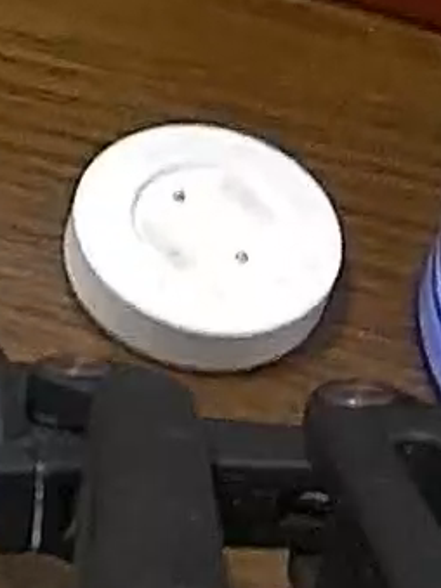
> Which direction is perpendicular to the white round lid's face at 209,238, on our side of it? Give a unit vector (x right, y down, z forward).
[0.22, -0.59, -0.78]
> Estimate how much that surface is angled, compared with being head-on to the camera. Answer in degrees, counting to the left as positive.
-15
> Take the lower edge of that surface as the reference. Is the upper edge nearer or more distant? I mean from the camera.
More distant
